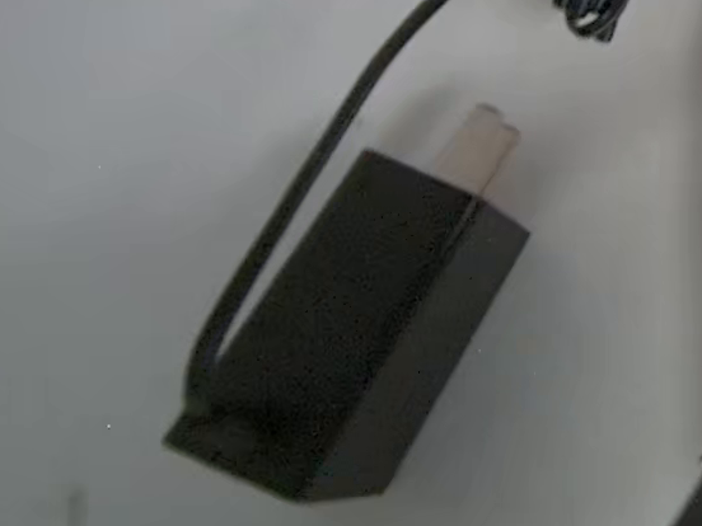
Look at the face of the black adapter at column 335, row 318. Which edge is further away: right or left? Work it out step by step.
Normal (right, down, forward): (-0.37, -0.19, -0.91)
Result: the left edge
